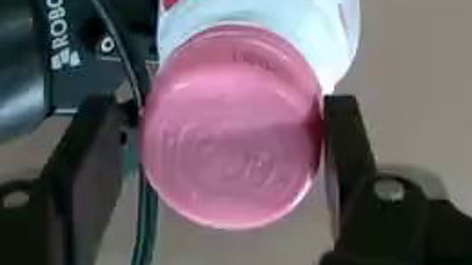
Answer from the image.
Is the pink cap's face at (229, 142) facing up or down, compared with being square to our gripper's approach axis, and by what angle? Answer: Up by 1 deg
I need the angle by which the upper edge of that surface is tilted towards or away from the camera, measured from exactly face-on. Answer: Towards by 26 deg
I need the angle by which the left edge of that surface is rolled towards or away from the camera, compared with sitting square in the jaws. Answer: Away by 4 deg
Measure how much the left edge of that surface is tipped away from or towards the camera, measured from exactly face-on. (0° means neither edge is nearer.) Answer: Away by 8 deg
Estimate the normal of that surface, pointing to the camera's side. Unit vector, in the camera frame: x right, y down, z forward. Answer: x=-0.11, y=0.43, z=-0.90
